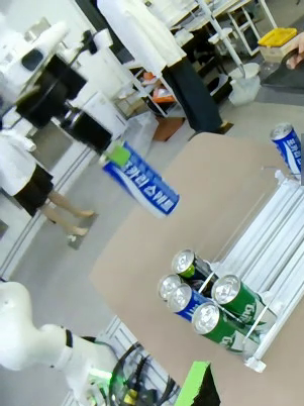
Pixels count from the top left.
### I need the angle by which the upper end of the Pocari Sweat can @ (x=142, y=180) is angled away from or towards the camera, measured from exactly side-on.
32° towards the camera

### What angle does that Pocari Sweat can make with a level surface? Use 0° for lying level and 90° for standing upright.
84°

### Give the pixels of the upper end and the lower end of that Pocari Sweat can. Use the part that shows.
(x=113, y=148) and (x=172, y=211)

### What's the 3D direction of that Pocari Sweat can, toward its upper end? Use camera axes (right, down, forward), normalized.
x=-0.59, y=-0.56, z=-0.58

